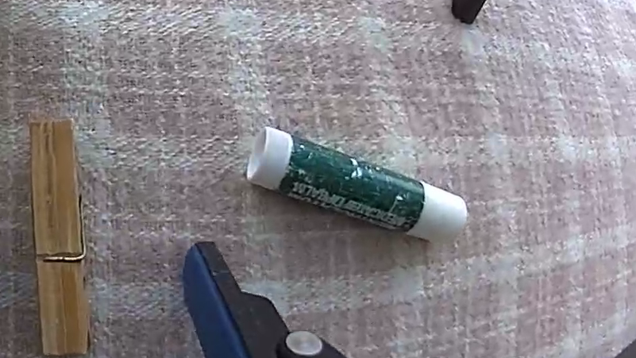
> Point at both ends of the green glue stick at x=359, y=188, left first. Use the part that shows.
x=252, y=149 and x=464, y=227
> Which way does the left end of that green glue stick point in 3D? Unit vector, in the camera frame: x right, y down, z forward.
(-0.88, -0.31, -0.35)
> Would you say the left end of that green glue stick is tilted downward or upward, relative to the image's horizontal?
Up.
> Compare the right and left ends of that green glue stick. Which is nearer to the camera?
Left.
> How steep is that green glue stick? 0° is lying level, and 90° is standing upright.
0 deg.
